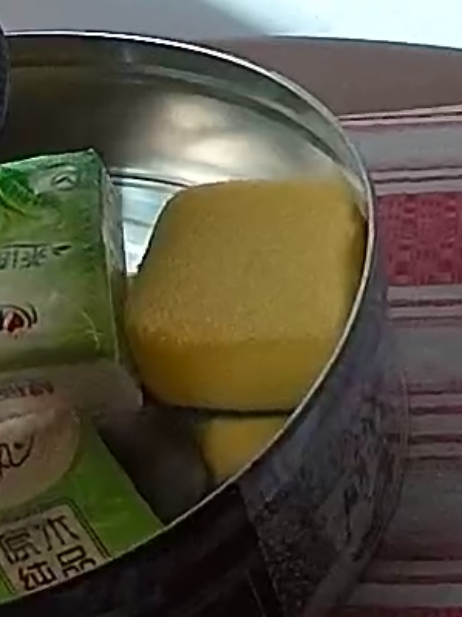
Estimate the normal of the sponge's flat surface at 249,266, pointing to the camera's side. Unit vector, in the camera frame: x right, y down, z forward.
x=-0.18, y=-0.67, z=-0.72

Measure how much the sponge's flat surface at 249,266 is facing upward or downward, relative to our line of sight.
46° up

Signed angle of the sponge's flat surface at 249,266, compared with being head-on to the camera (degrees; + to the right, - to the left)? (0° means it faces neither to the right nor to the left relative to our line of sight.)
-14

